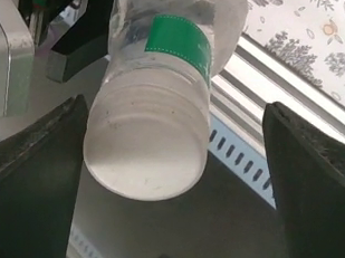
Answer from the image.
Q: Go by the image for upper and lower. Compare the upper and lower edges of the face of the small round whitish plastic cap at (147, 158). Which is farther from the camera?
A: the lower edge
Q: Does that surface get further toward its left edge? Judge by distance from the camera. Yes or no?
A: yes
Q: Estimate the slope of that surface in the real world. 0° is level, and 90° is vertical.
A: 35 deg
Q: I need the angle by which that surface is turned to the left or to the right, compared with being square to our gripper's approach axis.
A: 4 deg to the left
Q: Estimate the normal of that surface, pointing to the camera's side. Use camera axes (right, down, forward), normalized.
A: x=-0.08, y=0.56, z=-0.83
